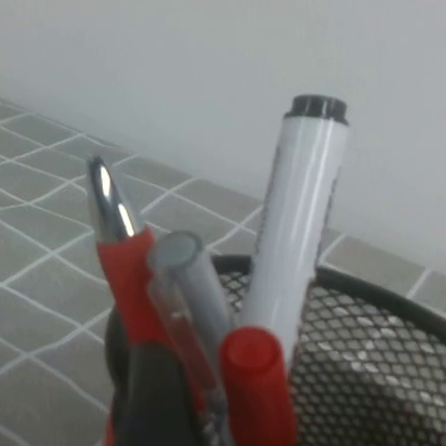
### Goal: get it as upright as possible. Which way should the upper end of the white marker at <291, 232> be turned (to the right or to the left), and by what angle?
turn it to the right by 6 deg

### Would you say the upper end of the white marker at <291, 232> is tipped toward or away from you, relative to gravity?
away from me

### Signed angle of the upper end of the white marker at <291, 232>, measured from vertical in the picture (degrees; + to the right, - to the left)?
13

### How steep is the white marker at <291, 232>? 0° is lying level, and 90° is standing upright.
57 deg

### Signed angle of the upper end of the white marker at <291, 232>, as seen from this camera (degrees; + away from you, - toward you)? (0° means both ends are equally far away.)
10

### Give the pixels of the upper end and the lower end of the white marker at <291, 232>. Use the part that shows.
<323, 96> and <260, 363>

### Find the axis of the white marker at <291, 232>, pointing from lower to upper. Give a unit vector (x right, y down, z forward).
x=0.22, y=-0.96, z=0.16

